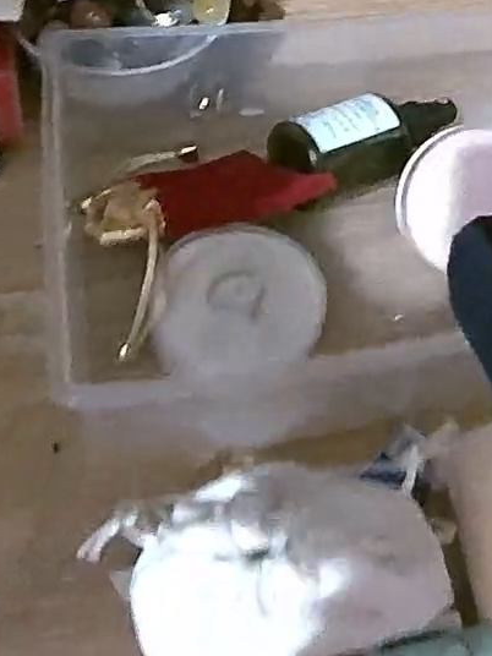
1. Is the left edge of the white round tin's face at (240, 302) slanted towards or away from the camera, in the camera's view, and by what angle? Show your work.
Normal (right, down, forward): (0.15, -0.41, -0.90)
Result: 9° towards
